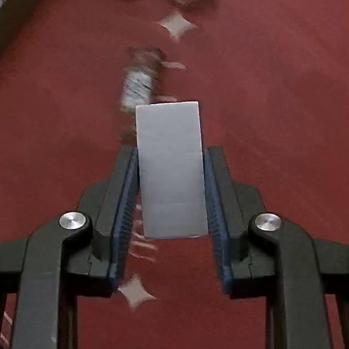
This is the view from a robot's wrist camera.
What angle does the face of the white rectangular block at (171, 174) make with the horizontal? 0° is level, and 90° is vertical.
15°
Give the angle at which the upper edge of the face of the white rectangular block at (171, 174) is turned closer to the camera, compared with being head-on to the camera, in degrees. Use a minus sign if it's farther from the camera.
3
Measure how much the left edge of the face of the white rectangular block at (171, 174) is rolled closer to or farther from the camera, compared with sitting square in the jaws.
0°
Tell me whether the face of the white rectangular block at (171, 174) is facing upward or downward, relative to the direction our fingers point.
upward
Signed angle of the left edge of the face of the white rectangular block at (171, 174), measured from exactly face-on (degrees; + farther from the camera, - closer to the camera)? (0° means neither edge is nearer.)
0
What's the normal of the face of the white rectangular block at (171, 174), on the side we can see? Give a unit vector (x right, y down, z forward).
[0.01, 0.05, -1.00]
